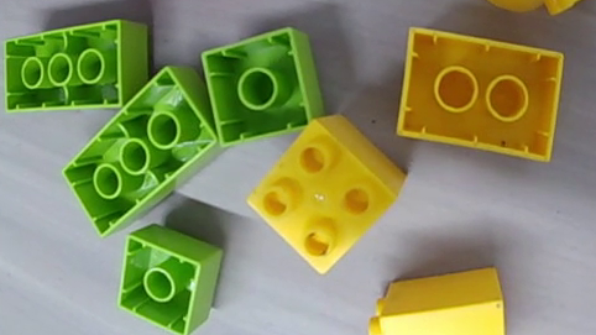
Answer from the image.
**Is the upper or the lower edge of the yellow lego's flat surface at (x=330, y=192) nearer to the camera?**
The upper edge.

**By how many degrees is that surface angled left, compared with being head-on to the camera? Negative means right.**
11

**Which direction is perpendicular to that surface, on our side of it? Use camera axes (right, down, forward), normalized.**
[-0.25, 0.11, -0.96]

